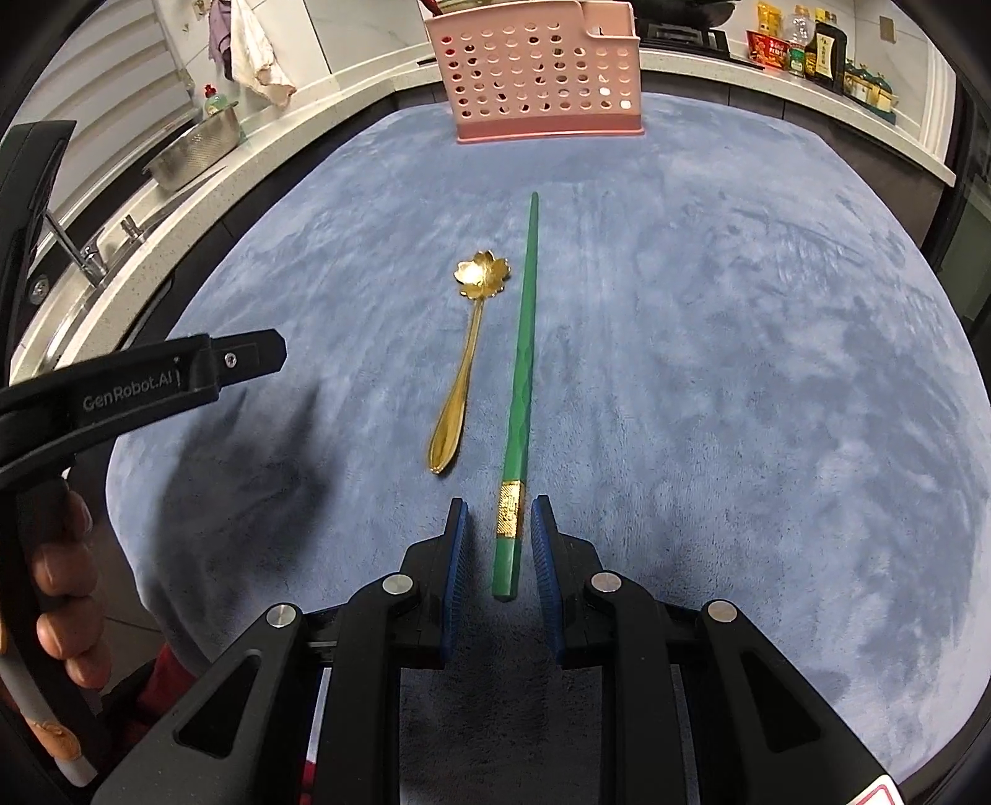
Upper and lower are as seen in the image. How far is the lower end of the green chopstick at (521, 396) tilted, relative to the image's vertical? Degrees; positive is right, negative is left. -5
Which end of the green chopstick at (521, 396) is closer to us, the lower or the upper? The lower end
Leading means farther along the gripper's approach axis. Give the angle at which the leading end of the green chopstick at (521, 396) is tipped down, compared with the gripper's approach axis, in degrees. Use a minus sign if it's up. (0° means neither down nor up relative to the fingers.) -45
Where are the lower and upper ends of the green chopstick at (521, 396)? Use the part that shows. (502, 601) and (535, 192)
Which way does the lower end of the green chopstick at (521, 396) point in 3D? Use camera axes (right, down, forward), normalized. (-0.10, 0.84, -0.53)
